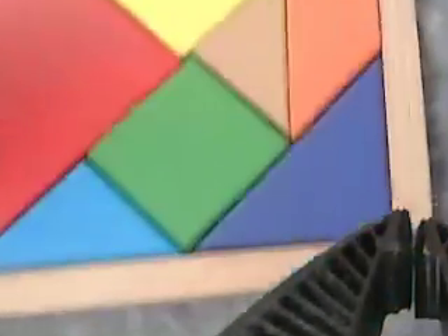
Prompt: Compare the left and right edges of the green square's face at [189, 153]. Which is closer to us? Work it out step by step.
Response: Normal (right, down, forward): x=-0.23, y=-0.22, z=-0.95
Result: the right edge

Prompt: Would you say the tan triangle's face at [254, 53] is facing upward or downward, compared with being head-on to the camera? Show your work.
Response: Normal (right, down, forward): x=-0.23, y=-0.22, z=-0.95
Result: upward

